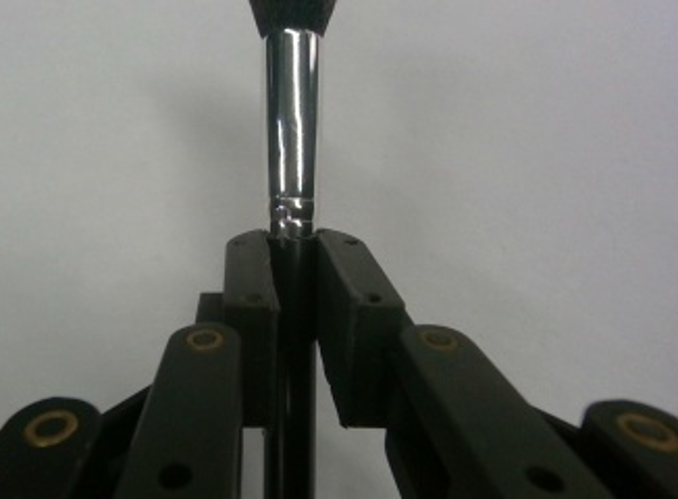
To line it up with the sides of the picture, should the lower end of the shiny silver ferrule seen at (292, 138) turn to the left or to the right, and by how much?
Turn it 1 degree right
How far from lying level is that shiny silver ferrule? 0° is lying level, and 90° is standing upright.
20 degrees
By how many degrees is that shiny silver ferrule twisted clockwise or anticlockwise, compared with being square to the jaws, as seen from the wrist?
0 degrees
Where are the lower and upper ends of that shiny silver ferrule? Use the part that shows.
(291, 238) and (293, 29)
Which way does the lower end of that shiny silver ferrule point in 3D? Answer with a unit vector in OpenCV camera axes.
[-0.02, 1.00, 0.06]
